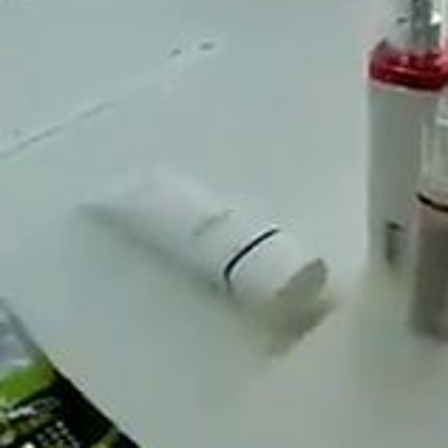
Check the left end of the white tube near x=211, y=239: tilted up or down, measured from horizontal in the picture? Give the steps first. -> Ends: left x=105, y=181; right x=319, y=294
Result: up
